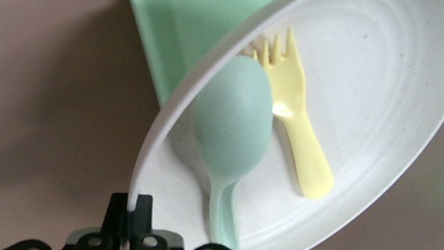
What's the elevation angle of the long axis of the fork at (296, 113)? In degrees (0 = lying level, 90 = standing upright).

4°.

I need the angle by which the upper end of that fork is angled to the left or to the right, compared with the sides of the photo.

To the left by 17°.

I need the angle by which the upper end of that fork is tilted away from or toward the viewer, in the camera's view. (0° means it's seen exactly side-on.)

Toward the viewer by 39°.

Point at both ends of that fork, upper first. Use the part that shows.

(271, 33) and (321, 197)

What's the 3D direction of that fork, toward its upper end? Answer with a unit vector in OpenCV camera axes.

(-0.32, -0.75, -0.58)

